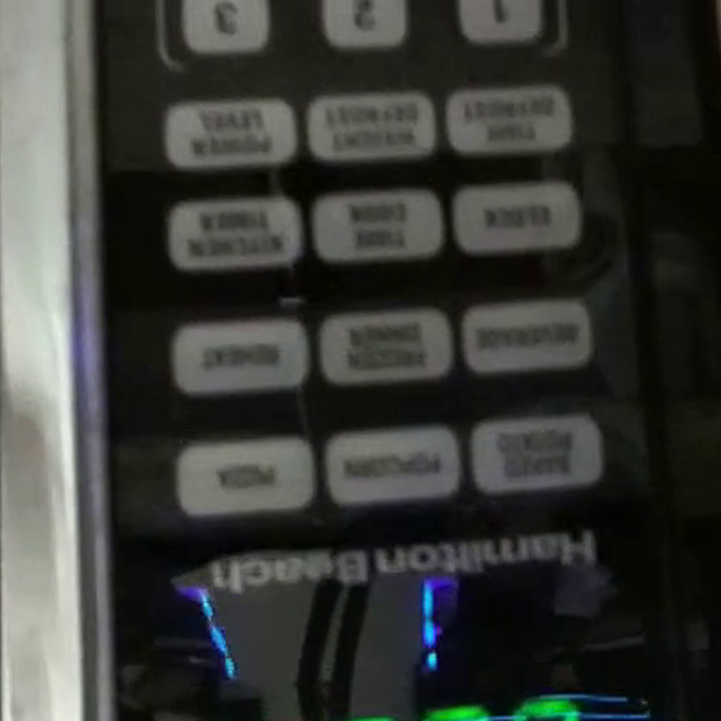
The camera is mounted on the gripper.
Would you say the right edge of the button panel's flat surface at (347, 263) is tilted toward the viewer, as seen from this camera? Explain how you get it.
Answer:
Normal (right, down, forward): x=-0.22, y=-0.39, z=-0.89
Result: Yes
